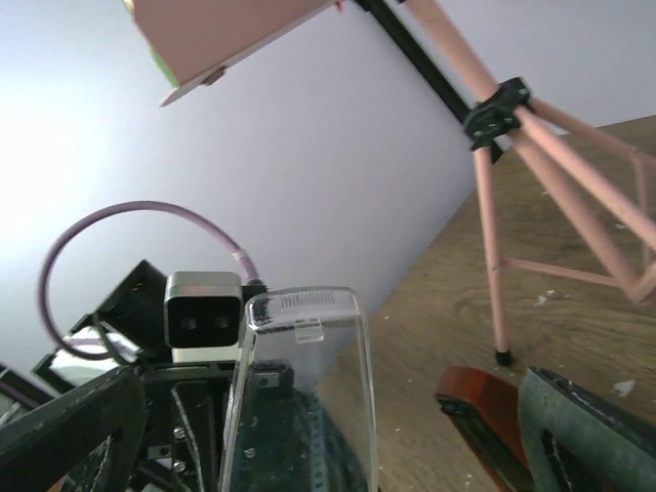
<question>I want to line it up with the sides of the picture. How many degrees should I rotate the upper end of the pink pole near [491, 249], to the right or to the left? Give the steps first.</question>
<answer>Ends: upper [480, 148]; lower [502, 352]
Result: Turn it right by 6 degrees.</answer>
